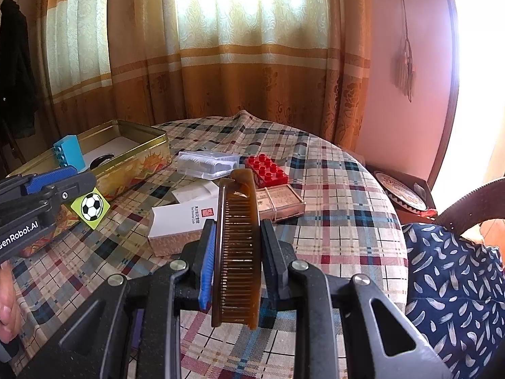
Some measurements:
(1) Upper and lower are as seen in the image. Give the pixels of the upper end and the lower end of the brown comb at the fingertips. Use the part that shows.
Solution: (x=238, y=168) and (x=236, y=329)
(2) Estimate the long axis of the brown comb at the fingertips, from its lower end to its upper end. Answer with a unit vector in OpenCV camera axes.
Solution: [-0.04, -0.76, 0.65]
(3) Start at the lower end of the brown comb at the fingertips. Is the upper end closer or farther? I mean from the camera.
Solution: Farther
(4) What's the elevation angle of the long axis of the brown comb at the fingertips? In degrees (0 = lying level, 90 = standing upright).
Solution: 14°
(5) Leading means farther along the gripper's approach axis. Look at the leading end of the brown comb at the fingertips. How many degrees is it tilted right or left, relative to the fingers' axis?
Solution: Right by 1°
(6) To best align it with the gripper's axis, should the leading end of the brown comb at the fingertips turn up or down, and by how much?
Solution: Turn it down by 30°
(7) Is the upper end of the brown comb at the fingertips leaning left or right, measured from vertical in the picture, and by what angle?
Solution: Right by 1°
